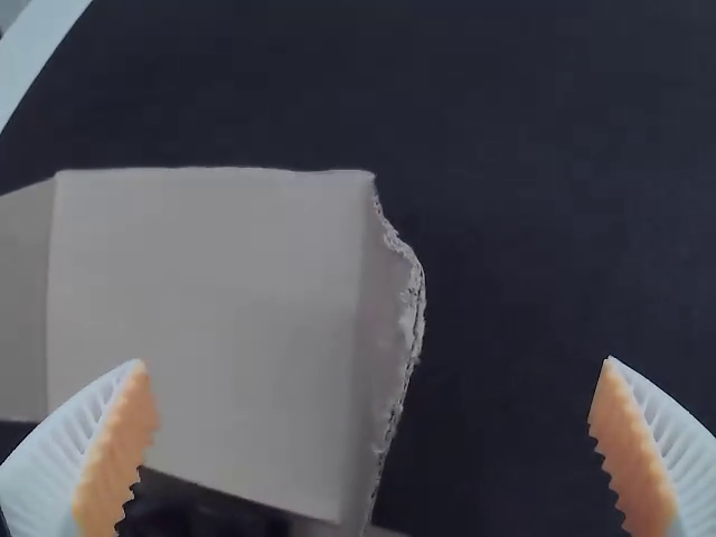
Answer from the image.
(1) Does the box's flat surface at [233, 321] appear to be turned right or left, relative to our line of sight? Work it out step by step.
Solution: Normal (right, down, forward): (-0.33, -0.01, -0.95)
Result: left
